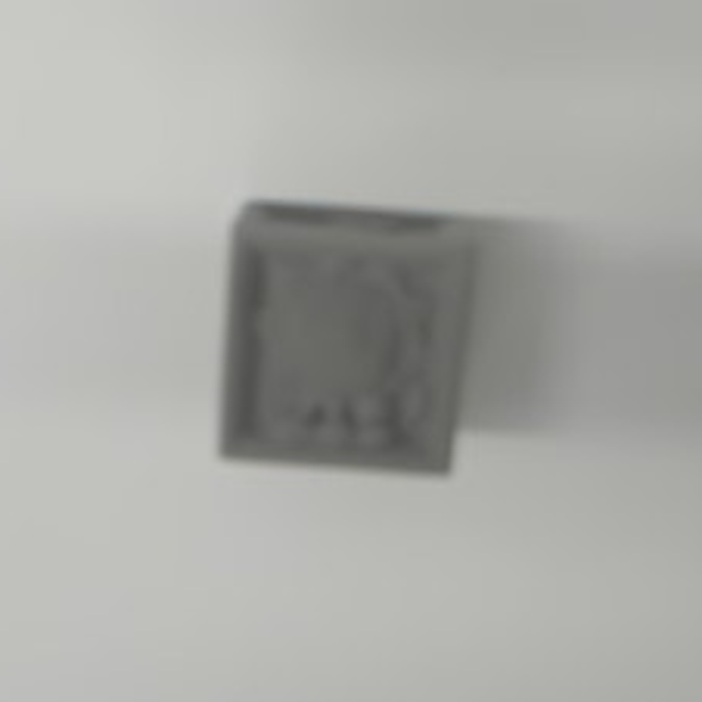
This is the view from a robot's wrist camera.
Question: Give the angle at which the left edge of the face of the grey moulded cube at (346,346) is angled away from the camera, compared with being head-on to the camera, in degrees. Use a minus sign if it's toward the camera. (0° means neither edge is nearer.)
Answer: 0

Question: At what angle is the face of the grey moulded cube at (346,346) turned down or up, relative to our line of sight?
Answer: Down by 9 degrees.

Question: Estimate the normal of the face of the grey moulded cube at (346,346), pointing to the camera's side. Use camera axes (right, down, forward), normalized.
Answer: [0.00, 0.16, -0.99]

